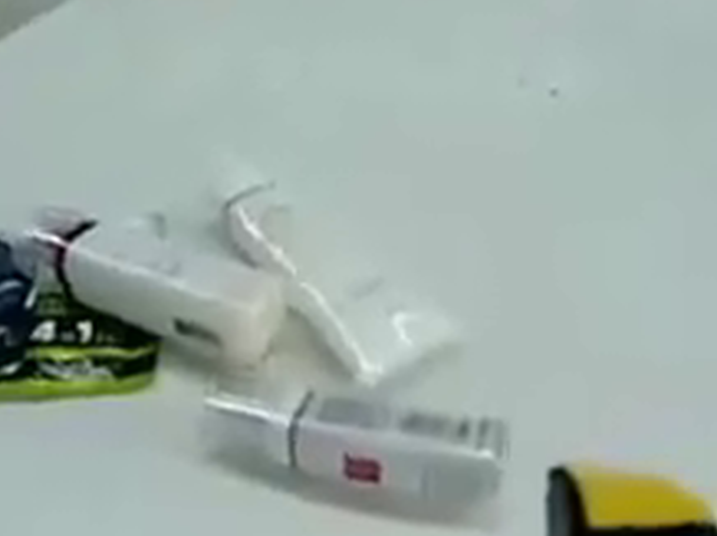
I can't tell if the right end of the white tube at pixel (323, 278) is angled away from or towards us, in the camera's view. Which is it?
Towards.
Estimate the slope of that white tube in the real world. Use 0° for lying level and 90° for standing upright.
6 degrees.
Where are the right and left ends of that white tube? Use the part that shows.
(427, 373) and (217, 182)
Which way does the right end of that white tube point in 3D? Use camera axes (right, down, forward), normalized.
x=0.63, y=0.53, z=-0.56
